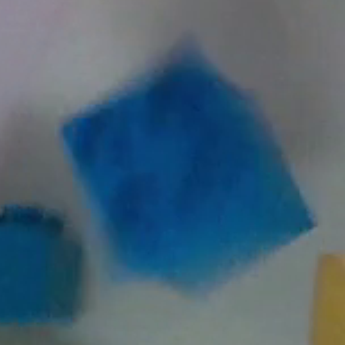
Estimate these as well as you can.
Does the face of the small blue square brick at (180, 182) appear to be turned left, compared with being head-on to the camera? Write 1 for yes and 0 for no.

1

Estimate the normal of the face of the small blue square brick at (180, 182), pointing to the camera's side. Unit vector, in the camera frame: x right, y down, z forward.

[-0.16, -0.12, -0.98]

